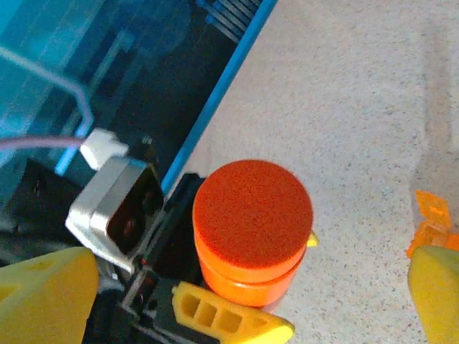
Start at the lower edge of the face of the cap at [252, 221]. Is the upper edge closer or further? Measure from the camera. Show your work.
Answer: Normal (right, down, forward): [0.00, -0.52, -0.85]
Result: Further
